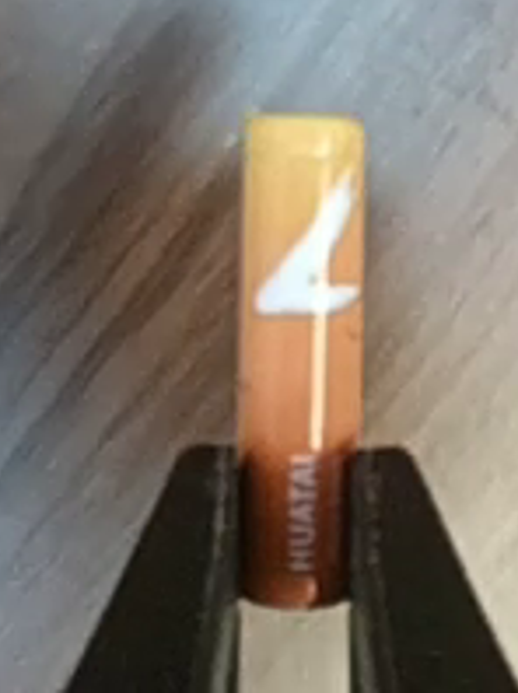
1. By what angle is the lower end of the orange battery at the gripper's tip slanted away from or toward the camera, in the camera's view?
12 degrees away from the camera
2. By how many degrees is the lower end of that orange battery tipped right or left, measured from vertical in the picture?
2 degrees left
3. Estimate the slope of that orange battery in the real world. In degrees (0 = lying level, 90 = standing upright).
0 degrees
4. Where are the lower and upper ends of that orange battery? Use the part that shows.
(288, 606) and (309, 116)
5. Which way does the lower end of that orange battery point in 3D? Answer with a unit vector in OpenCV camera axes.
(-0.04, 0.98, 0.19)
